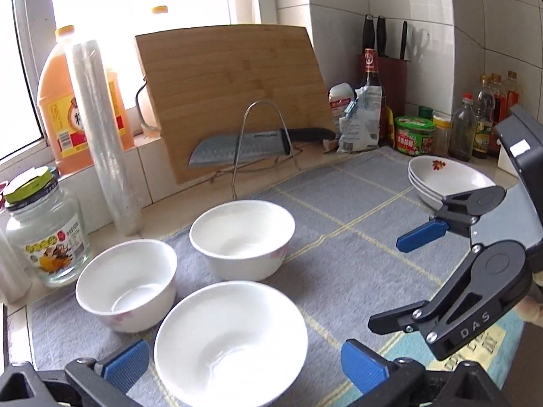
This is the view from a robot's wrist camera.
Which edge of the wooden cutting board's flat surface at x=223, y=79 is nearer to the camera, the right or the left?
The left edge

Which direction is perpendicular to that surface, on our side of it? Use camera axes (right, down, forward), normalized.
[0.59, 0.03, -0.81]

